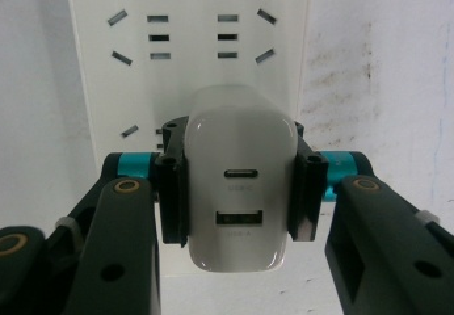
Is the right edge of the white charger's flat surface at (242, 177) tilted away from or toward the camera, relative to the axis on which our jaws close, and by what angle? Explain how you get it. Normal (right, down, forward): x=0.09, y=0.19, z=-0.98
Line between the fingertips: x=1.00, y=0.01, z=0.08
Result: 1° away
